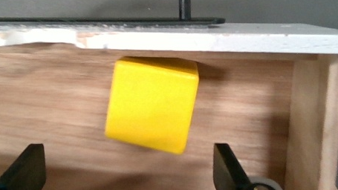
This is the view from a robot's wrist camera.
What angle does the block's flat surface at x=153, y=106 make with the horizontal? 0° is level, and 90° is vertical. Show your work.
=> Normal (right, down, forward): [-0.08, 0.36, -0.93]
Up: [-0.04, 0.32, -0.95]
Result: 3°.
